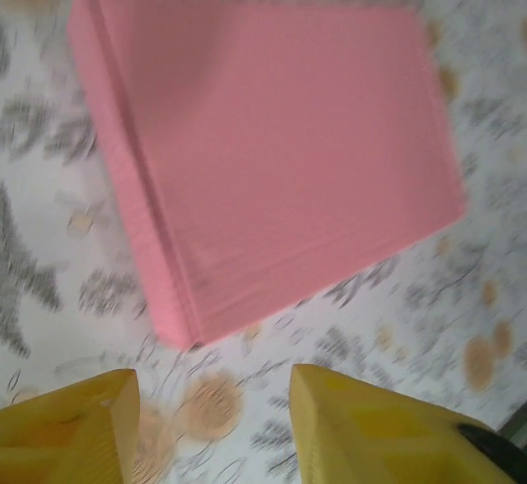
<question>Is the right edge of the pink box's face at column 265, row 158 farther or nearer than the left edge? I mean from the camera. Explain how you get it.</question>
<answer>Normal (right, down, forward): x=0.60, y=-0.05, z=-0.79
Result: farther</answer>
